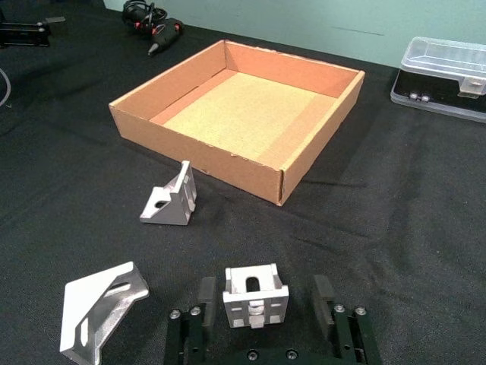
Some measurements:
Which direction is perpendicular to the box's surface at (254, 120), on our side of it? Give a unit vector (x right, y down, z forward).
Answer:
[-0.02, -0.71, -0.71]
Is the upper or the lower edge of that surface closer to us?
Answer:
lower
